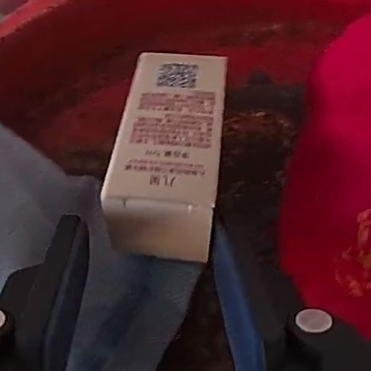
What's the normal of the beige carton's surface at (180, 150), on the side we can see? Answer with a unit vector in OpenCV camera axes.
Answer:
x=0.02, y=-0.59, z=-0.81
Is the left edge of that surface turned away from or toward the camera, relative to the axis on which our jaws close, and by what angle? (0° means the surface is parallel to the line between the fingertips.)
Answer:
away from the camera by 3 deg
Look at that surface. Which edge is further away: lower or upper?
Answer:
the upper edge
